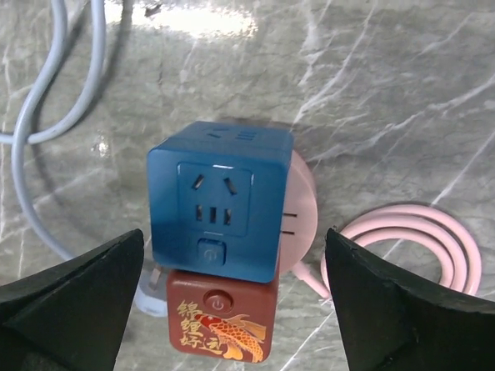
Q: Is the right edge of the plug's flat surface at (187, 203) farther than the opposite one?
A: no
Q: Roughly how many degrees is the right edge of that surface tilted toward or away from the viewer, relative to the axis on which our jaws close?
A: toward by 9°
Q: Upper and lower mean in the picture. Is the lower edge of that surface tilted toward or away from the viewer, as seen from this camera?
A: away
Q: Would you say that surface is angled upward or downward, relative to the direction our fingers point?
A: up
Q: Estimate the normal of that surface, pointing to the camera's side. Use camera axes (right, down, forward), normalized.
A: x=-0.15, y=0.35, z=-0.92
